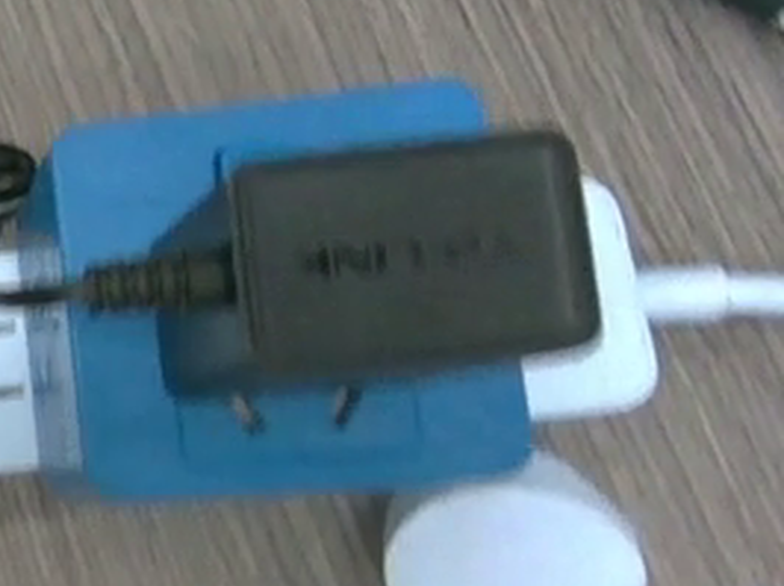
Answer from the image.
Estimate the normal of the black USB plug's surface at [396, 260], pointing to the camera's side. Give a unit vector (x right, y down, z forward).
[0.25, -0.13, -0.96]

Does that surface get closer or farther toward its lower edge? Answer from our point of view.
Closer

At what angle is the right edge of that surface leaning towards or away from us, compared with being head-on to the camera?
15 deg away

